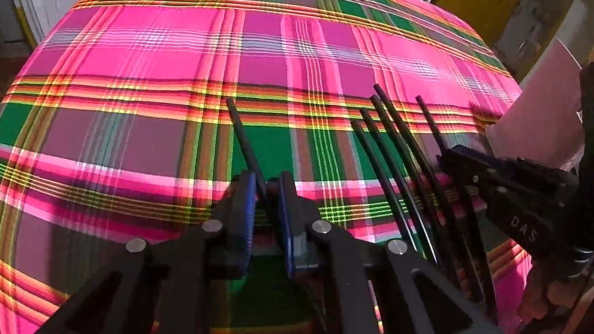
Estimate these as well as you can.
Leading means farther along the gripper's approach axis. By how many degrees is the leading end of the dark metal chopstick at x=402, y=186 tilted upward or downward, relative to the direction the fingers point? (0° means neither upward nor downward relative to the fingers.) 40 deg up
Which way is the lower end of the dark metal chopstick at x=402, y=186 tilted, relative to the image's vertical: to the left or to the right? Right
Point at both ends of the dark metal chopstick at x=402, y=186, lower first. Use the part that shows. x=435, y=265 and x=361, y=109
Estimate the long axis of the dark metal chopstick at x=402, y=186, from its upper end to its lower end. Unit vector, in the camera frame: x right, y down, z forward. x=0.34, y=0.88, z=-0.32
